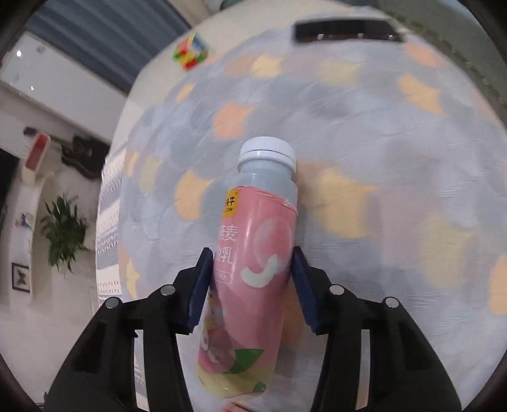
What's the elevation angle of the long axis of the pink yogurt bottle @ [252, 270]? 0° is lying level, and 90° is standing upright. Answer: 5 degrees
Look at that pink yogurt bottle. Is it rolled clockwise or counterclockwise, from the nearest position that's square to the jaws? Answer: clockwise
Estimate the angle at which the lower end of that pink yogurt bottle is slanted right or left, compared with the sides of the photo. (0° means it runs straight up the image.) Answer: 9 degrees left
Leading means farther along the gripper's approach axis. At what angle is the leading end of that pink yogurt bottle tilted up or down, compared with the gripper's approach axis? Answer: 58 degrees up
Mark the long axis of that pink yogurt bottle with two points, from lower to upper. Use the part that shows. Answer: [231, 399] and [271, 137]
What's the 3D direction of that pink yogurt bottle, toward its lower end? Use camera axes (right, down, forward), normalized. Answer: (-0.15, 0.95, -0.29)
